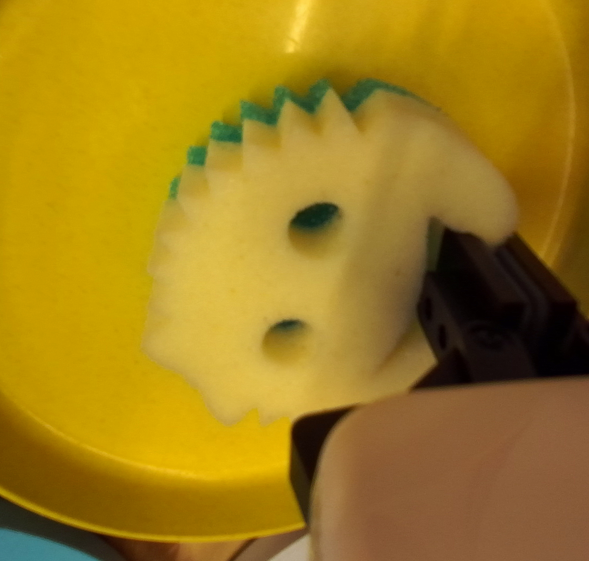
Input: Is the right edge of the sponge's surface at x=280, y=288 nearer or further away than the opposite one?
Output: further away
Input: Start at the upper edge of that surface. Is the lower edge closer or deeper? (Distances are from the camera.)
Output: deeper
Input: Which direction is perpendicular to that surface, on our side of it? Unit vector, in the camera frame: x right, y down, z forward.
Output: (0.15, 0.44, -0.89)
